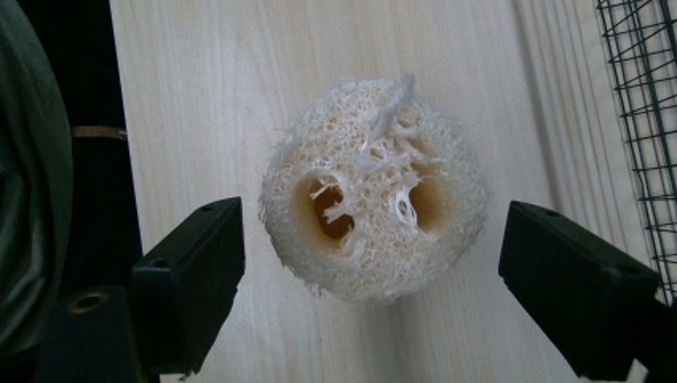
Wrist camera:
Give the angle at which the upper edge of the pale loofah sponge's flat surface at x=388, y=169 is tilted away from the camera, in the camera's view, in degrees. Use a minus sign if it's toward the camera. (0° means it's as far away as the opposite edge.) -6
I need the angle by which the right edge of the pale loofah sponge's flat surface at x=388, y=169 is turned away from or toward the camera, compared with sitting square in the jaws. toward the camera by 6°
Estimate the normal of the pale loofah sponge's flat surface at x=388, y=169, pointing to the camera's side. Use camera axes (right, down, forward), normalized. [-0.09, 0.16, -0.98]
